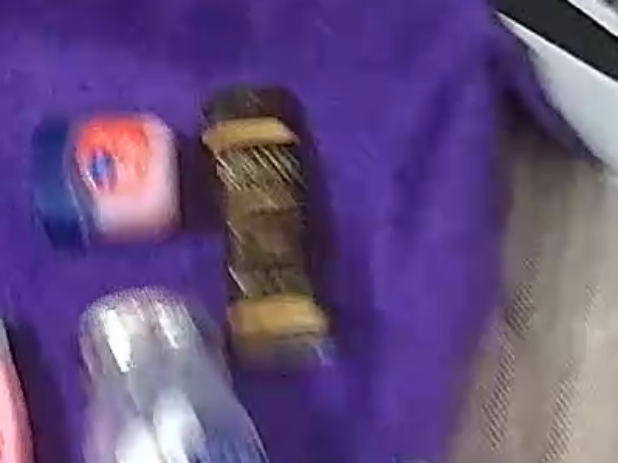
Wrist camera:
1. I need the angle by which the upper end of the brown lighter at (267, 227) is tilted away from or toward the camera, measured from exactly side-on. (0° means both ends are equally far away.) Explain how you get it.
Ends: upper (249, 85); lower (284, 369)
Axis, lower to upper (right, down, forward): (-0.13, -0.81, 0.57)
Result: 36° away from the camera
